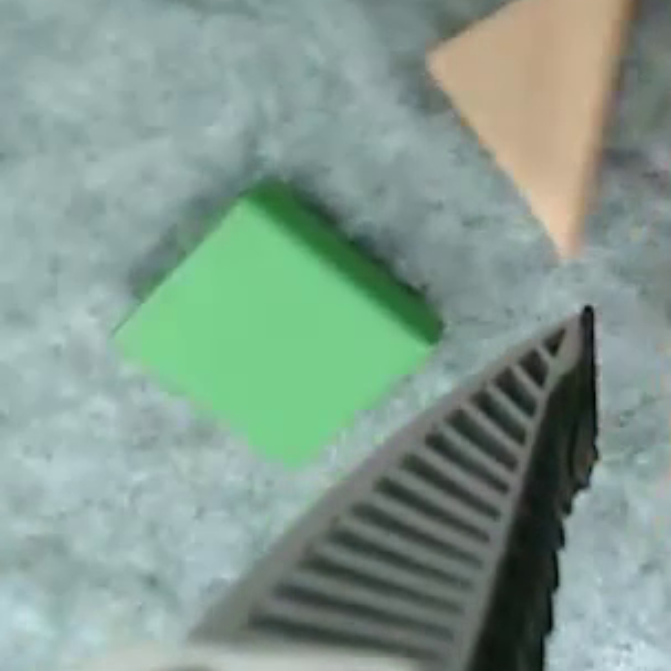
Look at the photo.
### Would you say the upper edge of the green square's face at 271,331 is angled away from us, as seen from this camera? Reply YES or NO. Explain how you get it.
Normal (right, down, forward): [-0.31, 0.57, -0.76]
Result: NO

